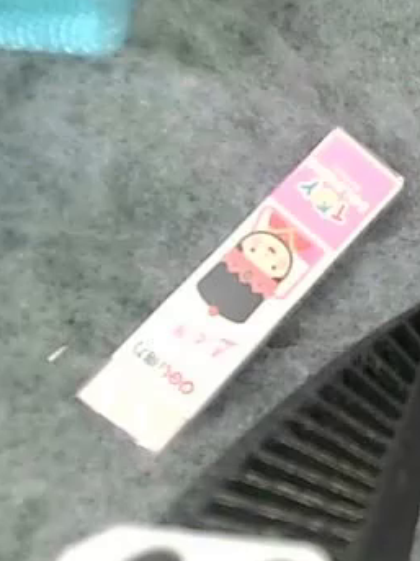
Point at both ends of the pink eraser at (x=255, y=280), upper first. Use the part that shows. (x=372, y=151) and (x=119, y=429)
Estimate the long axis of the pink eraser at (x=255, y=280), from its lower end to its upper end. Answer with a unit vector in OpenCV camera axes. [0.65, -0.76, -0.08]
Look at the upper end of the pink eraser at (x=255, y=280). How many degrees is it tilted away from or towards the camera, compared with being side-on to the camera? 3° towards
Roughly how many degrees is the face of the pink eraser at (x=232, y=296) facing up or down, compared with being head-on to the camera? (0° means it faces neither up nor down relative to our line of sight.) 0°
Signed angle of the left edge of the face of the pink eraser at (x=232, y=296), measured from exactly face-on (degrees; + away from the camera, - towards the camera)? 7
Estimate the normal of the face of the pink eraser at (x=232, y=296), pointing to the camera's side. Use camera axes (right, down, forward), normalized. [-0.15, -0.03, -0.99]
